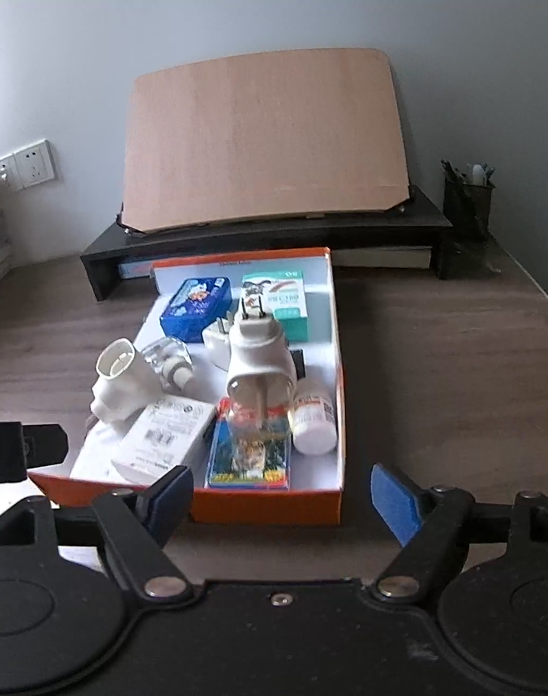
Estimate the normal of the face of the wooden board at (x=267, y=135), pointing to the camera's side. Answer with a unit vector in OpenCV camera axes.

(-0.11, 0.07, -0.99)

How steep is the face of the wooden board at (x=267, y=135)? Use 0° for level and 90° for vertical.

56°

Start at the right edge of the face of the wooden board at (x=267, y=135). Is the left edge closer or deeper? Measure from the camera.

Deeper

